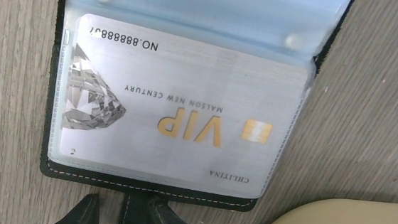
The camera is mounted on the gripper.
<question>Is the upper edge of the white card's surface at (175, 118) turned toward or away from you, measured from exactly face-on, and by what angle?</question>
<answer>Toward me by 17 degrees</answer>
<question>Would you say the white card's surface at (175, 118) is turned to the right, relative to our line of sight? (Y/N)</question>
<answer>Y</answer>
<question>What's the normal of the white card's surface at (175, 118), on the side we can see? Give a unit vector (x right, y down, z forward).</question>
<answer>(0.22, 0.27, -0.94)</answer>
